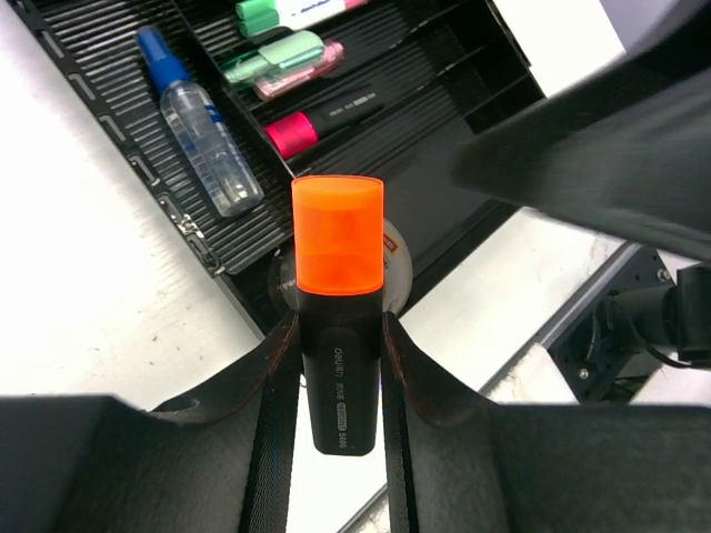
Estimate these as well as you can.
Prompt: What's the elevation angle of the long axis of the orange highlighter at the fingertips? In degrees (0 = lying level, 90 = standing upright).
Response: 27°

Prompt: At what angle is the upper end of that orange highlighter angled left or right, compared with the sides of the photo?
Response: left by 2°

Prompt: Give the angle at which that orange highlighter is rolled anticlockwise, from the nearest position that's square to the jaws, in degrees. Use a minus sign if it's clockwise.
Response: 2

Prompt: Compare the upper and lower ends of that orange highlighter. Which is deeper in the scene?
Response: lower

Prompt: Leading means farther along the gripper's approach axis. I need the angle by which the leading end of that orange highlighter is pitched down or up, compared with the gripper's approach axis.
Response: up by 65°

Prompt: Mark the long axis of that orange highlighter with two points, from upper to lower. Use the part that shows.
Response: (335, 175) and (345, 455)

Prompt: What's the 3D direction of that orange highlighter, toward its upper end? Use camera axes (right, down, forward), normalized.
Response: [-0.02, -0.93, -0.38]

